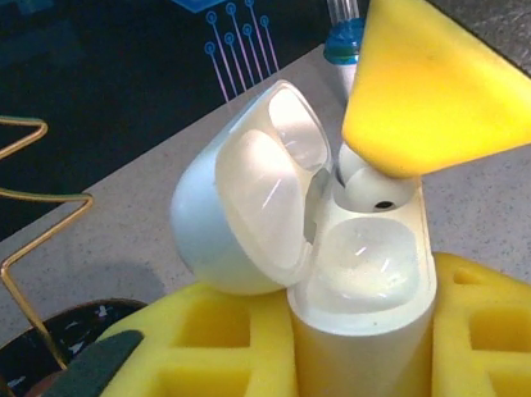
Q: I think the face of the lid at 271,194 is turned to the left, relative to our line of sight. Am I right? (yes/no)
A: no
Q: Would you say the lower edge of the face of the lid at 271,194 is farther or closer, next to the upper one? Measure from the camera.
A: closer
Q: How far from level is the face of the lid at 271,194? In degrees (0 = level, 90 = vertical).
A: 66°
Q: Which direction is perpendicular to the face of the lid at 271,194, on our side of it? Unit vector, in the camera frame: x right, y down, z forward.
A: x=0.77, y=-0.47, z=-0.43
